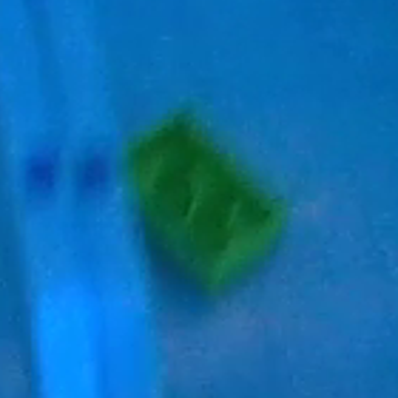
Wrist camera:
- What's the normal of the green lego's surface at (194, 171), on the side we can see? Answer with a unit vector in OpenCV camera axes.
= x=-0.09, y=-0.37, z=-0.93
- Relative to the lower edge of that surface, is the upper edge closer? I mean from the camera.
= no
